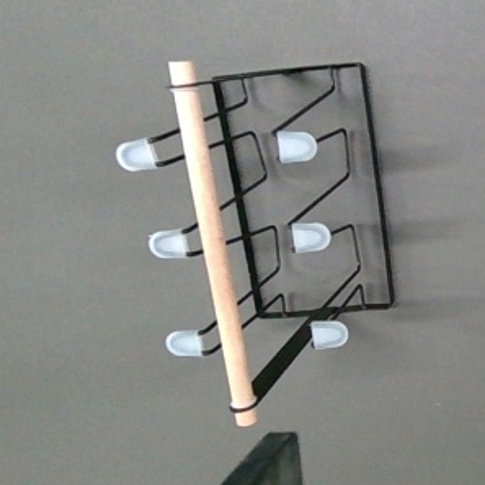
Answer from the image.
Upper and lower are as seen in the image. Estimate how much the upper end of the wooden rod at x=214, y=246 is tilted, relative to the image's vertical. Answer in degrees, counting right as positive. -11
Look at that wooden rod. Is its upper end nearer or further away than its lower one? Nearer.
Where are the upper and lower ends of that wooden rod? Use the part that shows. x=179, y=61 and x=248, y=425
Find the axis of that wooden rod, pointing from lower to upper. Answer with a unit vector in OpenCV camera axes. (-0.16, -0.96, -0.25)
